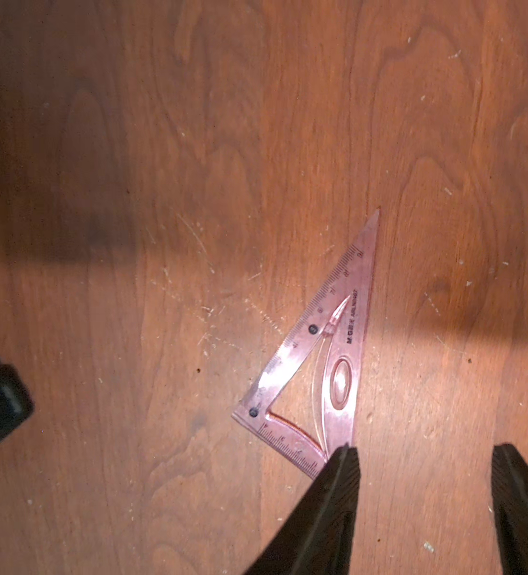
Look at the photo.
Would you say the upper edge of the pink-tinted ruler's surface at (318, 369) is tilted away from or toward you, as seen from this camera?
Toward me.
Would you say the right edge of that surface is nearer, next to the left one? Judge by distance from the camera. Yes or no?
Yes.
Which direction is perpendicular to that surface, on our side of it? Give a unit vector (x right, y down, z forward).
[-0.49, 0.18, -0.85]
